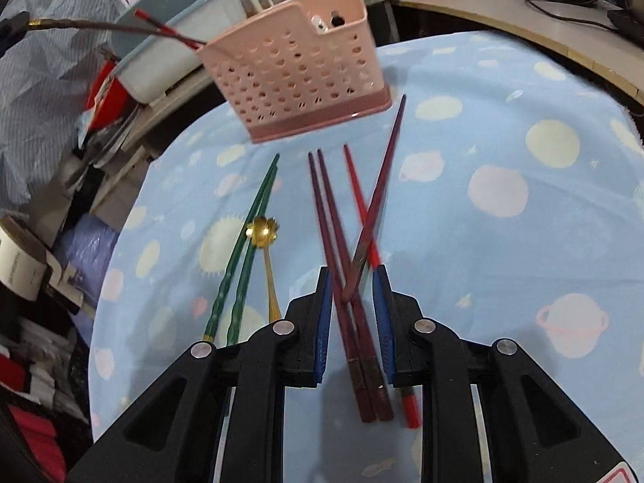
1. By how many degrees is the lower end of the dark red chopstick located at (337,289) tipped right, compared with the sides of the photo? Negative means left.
13
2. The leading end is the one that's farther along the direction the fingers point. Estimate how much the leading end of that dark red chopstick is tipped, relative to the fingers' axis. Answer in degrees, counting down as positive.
-33
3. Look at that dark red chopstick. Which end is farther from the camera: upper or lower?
Upper.
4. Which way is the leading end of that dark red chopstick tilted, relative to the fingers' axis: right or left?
Left.
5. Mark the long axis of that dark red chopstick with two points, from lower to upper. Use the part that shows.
(370,422) and (309,152)
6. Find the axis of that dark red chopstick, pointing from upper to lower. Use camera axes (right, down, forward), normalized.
[0.15, 0.80, -0.58]
